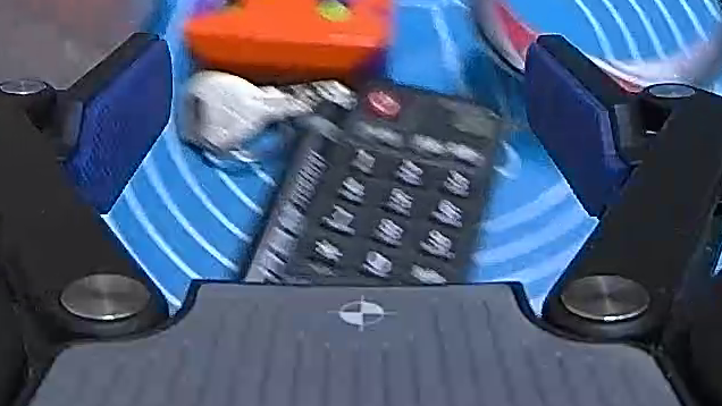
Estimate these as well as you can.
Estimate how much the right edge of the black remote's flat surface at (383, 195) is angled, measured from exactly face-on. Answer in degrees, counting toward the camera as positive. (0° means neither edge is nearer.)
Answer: -4
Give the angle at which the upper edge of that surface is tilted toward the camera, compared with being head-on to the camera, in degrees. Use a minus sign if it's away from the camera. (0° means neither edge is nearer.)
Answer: -36
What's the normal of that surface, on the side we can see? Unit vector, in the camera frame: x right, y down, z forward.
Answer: (0.05, -0.58, -0.81)
